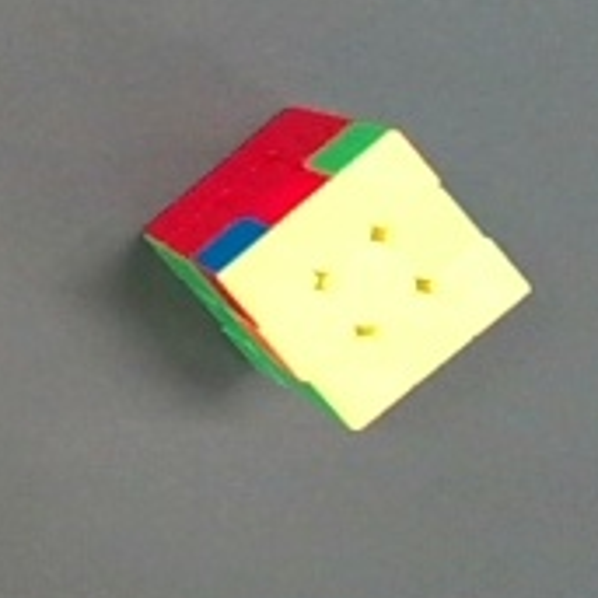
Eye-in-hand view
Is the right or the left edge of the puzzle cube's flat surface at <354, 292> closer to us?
the left edge
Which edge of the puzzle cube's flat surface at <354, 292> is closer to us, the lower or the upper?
the upper edge
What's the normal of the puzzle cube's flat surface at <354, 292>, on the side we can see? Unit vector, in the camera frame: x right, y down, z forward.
(0.38, 0.22, -0.90)
